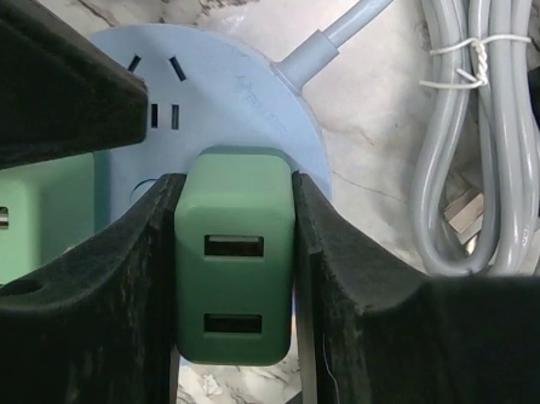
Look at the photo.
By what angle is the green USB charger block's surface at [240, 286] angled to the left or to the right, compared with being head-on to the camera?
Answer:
4° left
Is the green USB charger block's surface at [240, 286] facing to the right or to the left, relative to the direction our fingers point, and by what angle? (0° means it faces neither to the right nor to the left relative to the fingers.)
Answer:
2° left
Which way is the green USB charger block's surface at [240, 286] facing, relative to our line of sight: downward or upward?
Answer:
down
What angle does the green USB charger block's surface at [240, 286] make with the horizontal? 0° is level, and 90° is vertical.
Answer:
2°
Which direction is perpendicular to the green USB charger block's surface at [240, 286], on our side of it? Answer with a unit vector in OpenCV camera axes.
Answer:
[-0.01, 0.26, -0.96]
